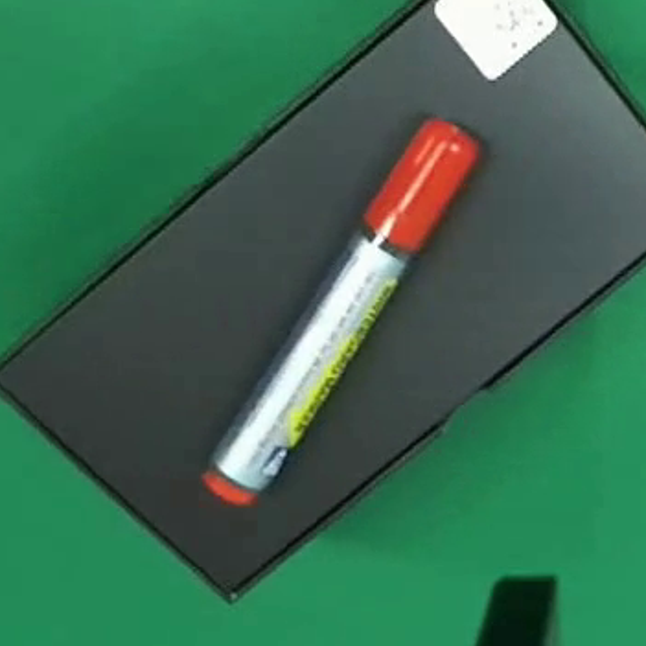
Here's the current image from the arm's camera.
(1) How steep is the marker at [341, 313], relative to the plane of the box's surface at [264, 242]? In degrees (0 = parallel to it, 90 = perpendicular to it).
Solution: 1°.
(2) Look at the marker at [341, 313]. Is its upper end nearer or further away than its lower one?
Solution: Nearer.
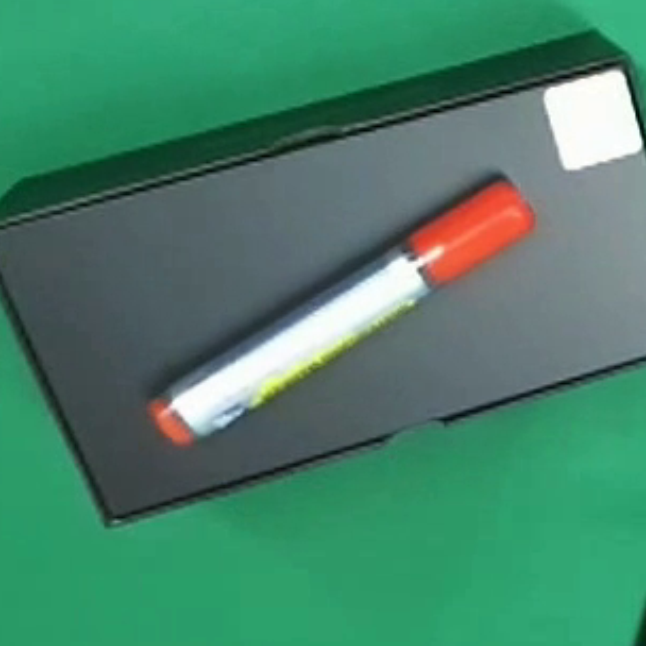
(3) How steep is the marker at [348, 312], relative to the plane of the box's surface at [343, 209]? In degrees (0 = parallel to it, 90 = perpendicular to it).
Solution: 0°.
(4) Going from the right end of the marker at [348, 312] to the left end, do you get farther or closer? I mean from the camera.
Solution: Farther.
